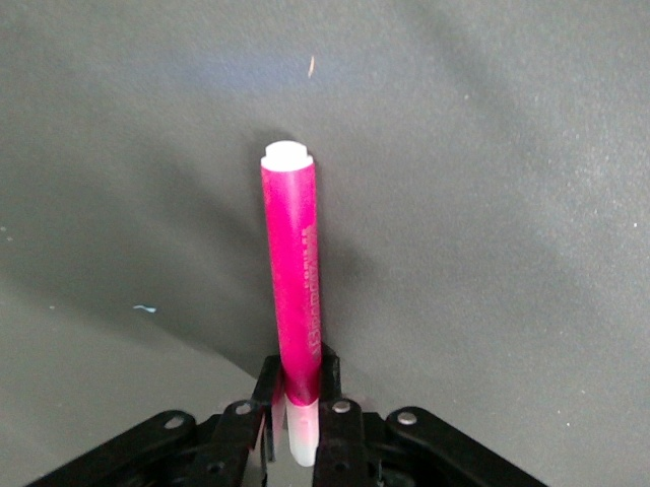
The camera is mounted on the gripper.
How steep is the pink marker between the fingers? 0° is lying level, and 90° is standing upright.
3 degrees
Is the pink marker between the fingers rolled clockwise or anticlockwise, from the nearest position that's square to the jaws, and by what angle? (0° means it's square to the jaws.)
0 degrees
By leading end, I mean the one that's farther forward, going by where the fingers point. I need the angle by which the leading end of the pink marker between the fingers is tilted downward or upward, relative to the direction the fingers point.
67 degrees down
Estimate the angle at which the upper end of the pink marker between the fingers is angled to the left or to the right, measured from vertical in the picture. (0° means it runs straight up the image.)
4 degrees left
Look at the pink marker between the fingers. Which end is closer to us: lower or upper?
upper
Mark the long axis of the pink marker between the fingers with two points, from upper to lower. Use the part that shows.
(285,141) and (308,466)
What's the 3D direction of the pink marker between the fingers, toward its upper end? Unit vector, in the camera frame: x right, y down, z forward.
(-0.03, -0.89, -0.46)
